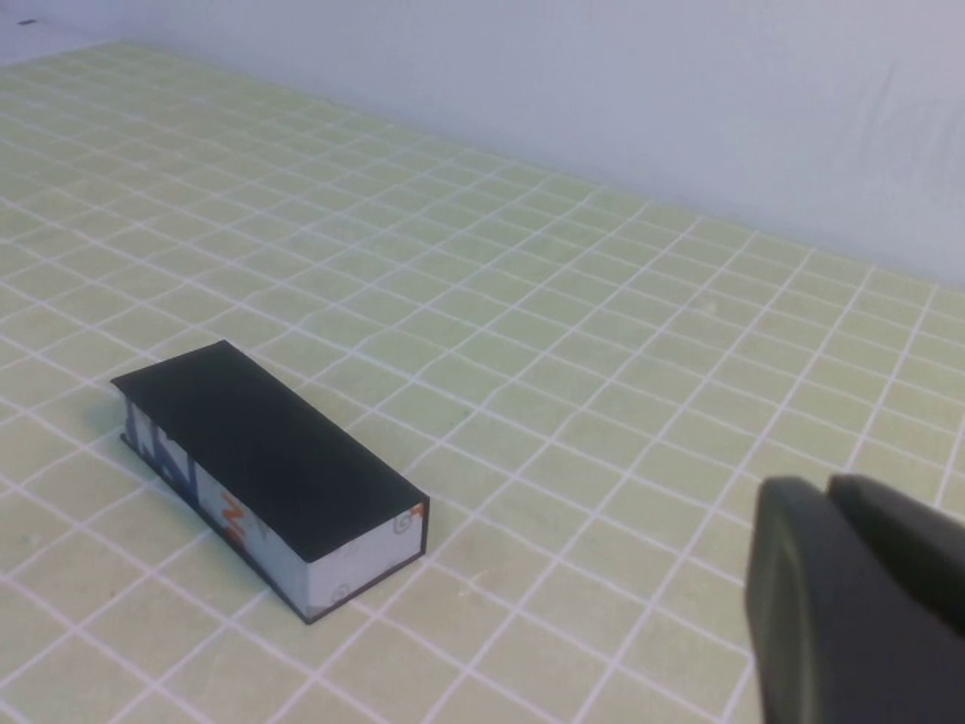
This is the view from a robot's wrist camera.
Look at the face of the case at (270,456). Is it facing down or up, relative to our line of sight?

up

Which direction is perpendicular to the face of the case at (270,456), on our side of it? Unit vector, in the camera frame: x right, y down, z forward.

x=0.06, y=-0.83, z=-0.55

